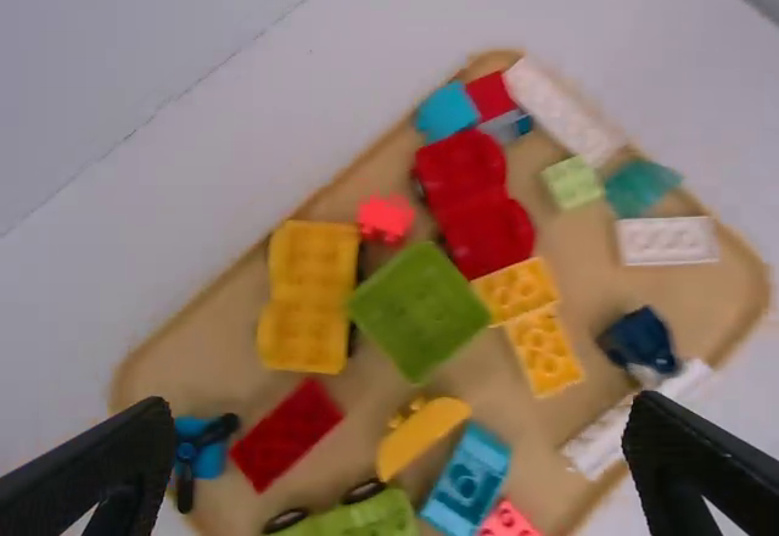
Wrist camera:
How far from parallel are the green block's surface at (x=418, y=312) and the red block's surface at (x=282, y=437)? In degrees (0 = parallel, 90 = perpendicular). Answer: 3 degrees
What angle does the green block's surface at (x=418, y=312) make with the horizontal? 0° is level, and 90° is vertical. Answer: 2 degrees
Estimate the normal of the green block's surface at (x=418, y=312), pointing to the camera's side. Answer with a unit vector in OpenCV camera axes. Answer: (-0.05, -0.19, -0.98)
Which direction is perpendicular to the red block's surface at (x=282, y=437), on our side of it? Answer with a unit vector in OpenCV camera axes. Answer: (-0.02, -0.25, -0.97)
